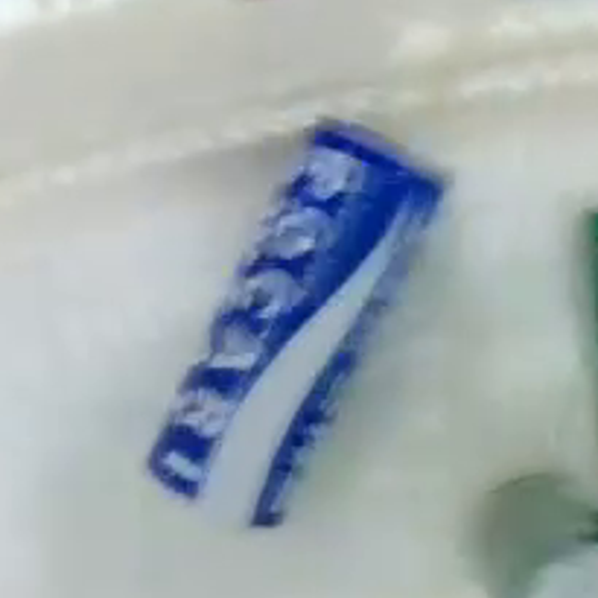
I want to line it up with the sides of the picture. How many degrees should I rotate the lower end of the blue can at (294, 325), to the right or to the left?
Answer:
Turn it right by 29 degrees
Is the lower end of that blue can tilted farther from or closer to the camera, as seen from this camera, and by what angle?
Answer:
Farther by 2 degrees
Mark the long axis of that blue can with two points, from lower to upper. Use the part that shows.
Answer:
(197, 508) and (396, 145)
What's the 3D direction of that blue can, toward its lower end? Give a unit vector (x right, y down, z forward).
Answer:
x=-0.48, y=0.88, z=0.00
